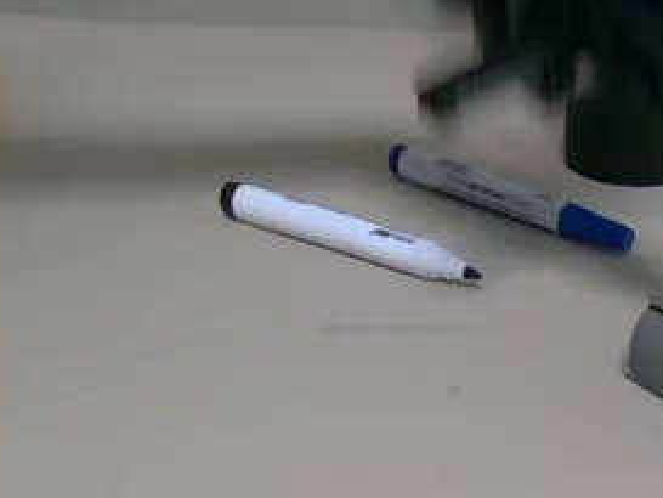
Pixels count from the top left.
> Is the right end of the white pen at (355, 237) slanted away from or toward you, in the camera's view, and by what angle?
toward me by 33 degrees
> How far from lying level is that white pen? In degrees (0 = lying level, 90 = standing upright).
2 degrees
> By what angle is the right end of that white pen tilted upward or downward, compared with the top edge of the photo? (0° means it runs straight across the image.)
downward by 18 degrees
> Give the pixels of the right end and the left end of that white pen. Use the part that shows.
(481, 277) and (219, 194)
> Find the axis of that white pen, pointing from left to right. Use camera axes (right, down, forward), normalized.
(0.80, 0.23, -0.55)
